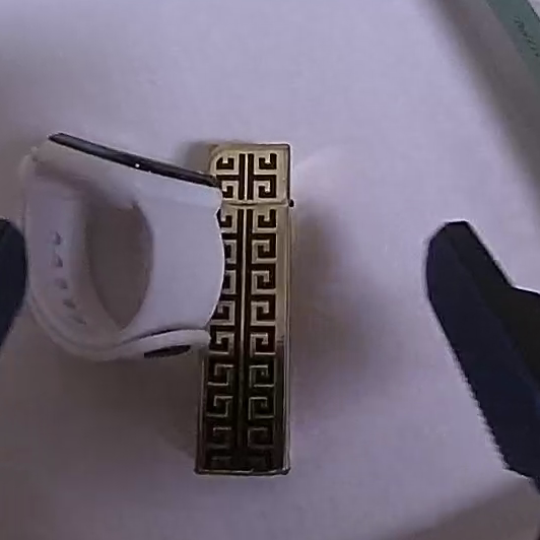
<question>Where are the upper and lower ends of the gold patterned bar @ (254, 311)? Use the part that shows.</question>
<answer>(264, 143) and (242, 476)</answer>
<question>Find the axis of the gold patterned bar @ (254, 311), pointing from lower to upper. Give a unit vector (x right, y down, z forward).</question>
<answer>x=0.05, y=-0.98, z=0.18</answer>
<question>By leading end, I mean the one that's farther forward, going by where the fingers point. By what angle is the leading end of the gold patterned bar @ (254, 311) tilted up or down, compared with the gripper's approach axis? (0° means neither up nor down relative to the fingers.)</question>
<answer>Up by 46°</answer>
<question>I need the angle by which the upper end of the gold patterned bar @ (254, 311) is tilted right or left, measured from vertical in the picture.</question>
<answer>Right by 4°</answer>
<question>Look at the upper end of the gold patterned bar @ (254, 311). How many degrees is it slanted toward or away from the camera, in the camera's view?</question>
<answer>Away from the camera by 7°</answer>
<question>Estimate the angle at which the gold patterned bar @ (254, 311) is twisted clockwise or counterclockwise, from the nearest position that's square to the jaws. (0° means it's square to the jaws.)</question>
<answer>Clockwise by 6°</answer>
